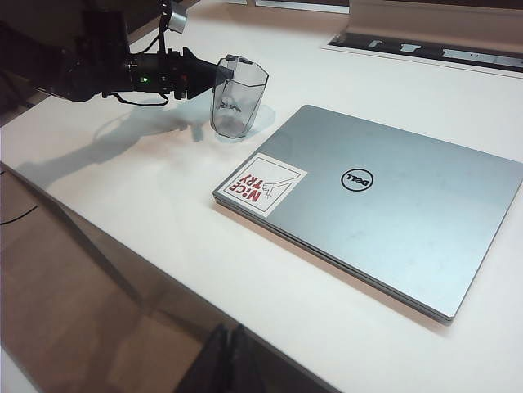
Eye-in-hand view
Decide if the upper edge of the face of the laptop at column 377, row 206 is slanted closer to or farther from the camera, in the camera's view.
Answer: farther
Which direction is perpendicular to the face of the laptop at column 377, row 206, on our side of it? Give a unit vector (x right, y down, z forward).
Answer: x=-0.20, y=-0.66, z=-0.72
